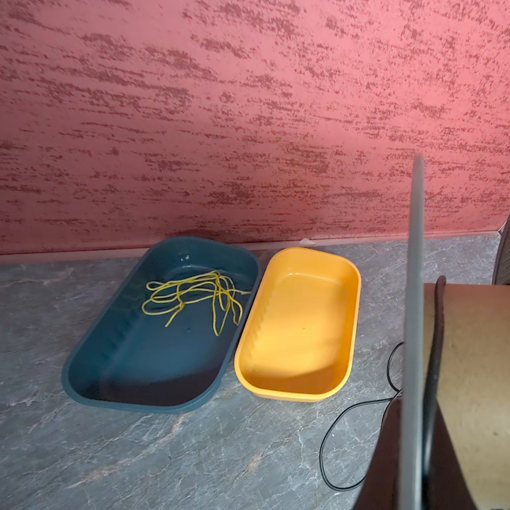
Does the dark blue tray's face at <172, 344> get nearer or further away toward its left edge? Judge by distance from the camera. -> further away
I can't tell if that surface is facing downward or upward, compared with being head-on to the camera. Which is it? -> up
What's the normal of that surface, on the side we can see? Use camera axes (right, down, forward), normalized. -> x=-0.07, y=-0.58, z=-0.81
